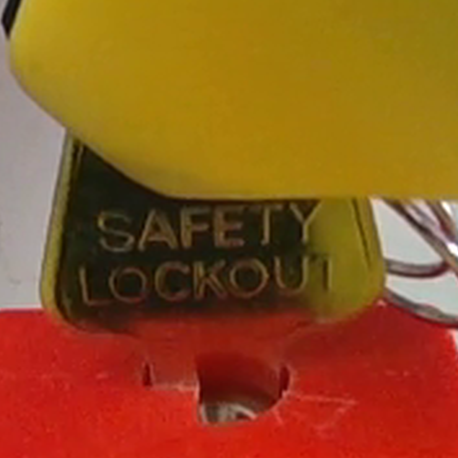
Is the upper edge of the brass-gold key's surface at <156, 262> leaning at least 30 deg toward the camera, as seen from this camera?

no

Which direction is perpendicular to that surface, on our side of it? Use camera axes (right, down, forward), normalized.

(-0.02, 0.24, -0.97)

